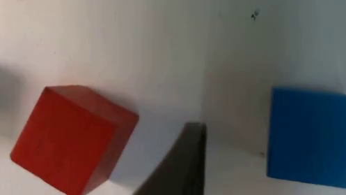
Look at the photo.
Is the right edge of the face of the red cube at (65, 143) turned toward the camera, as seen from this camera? yes
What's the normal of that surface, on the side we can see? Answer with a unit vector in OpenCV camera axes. x=-0.20, y=0.06, z=-0.98
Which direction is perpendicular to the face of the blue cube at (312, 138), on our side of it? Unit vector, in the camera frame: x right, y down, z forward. x=-0.23, y=0.04, z=-0.97
